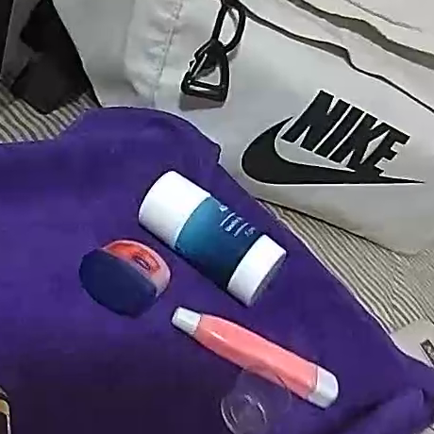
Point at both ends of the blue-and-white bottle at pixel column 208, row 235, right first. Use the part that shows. column 269, row 281 and column 145, row 192
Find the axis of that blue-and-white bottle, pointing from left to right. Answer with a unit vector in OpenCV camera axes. (0.80, 0.54, -0.24)
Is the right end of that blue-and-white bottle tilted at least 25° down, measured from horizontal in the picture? yes
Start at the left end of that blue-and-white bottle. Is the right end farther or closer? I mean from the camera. closer
